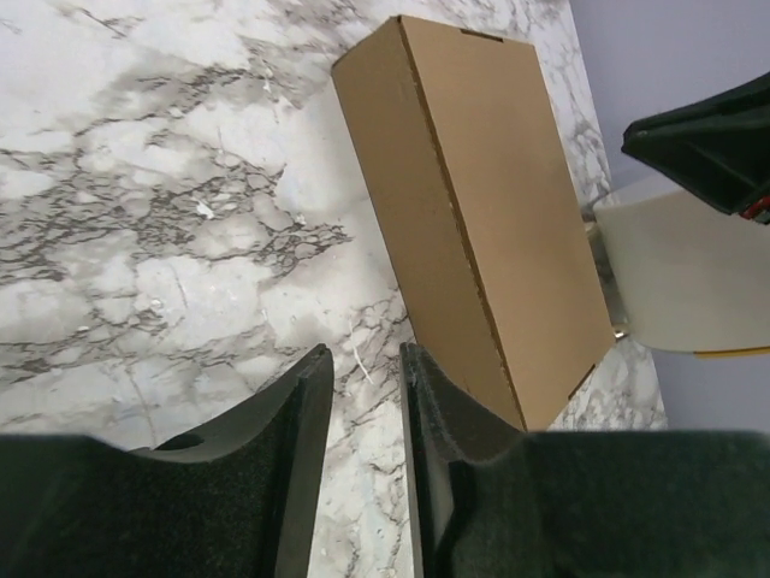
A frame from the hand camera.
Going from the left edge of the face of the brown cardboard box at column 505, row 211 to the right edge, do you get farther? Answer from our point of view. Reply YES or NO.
YES
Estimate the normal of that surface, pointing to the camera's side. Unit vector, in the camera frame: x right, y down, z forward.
(0.70, -0.17, -0.69)
